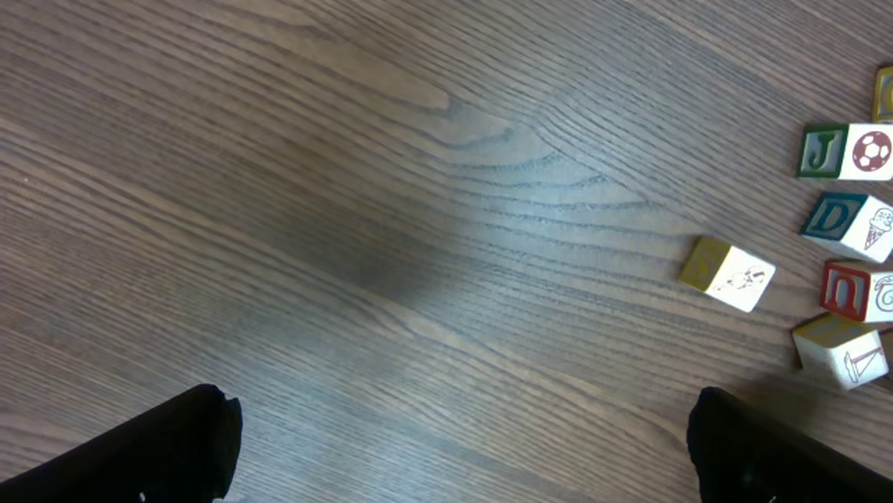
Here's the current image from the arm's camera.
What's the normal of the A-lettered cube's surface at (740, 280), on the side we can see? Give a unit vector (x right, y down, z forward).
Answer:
[0.04, 0.19, -0.98]
